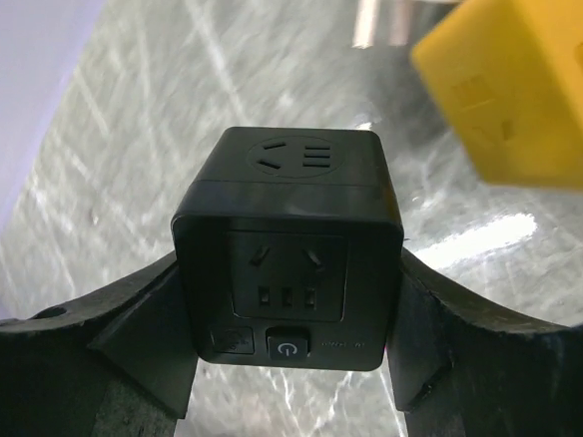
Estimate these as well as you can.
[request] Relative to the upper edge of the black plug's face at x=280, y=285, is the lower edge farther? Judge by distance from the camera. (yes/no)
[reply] Yes
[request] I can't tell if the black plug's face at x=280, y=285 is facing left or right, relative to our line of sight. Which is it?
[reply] Left
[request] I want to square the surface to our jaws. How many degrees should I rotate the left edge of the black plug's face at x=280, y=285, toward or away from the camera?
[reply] Turn it 6 deg toward the camera
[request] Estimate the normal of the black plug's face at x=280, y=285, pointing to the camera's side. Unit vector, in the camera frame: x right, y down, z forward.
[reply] x=-0.16, y=0.50, z=-0.85
